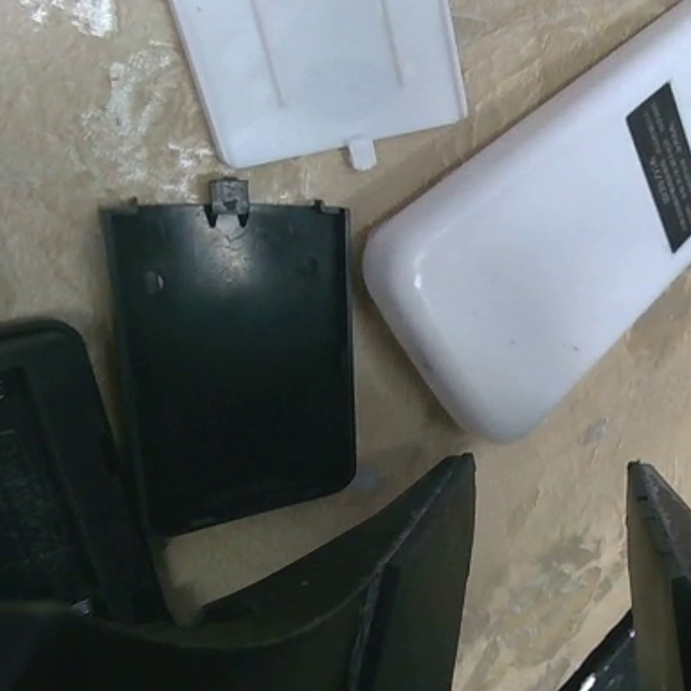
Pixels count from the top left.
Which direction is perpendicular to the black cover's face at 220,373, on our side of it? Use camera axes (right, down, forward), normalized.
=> [0.41, 0.20, -0.89]
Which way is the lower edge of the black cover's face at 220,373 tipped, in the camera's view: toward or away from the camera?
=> away
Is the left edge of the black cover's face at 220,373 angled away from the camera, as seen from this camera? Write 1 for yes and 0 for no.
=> 0
